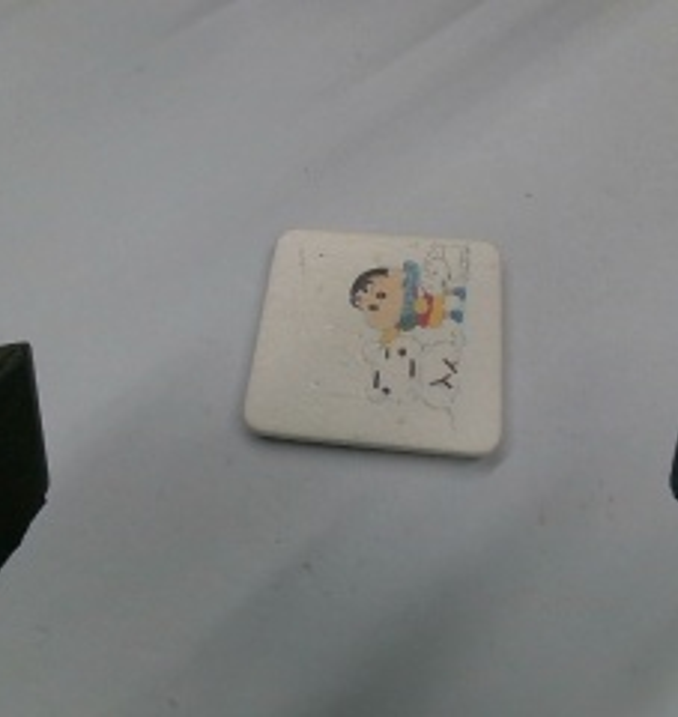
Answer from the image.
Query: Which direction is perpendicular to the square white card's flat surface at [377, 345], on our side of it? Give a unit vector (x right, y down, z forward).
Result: x=-0.04, y=-0.46, z=-0.89
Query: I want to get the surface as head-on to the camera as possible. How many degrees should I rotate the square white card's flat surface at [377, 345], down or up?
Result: Turn it 29° down.
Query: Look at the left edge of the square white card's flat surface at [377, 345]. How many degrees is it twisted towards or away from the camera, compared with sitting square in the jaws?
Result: 4° away.
